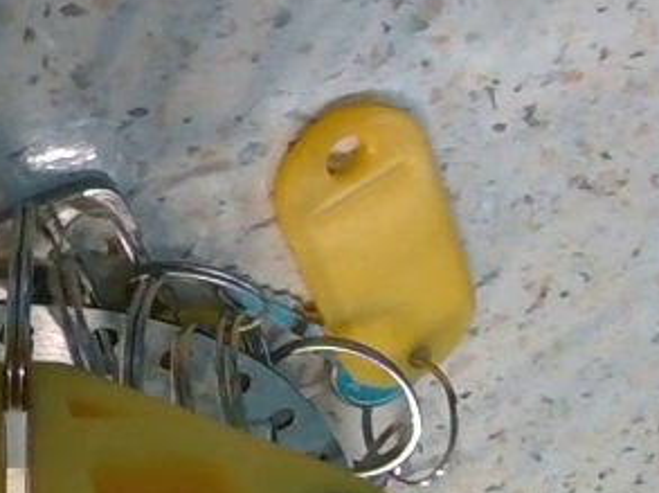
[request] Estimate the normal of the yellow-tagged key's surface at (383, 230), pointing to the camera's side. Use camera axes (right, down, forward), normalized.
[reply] [0.49, 0.49, -0.73]
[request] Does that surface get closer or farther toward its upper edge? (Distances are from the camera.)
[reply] closer
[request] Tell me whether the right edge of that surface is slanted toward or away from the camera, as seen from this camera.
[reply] away
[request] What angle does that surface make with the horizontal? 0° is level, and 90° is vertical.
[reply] 5°
